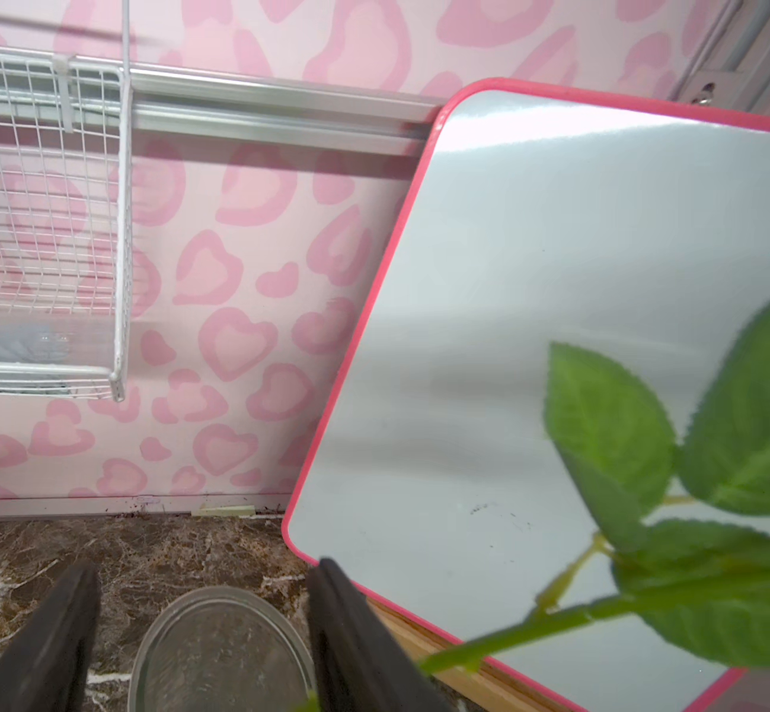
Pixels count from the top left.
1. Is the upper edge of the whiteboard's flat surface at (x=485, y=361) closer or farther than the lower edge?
Closer
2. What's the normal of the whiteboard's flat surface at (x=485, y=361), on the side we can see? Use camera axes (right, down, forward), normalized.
[-0.02, 0.26, -0.97]
